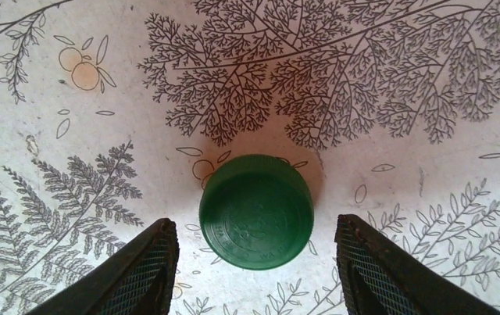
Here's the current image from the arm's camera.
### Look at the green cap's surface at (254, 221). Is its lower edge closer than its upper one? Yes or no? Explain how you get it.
Normal (right, down, forward): x=-0.09, y=0.36, z=-0.93
Result: no

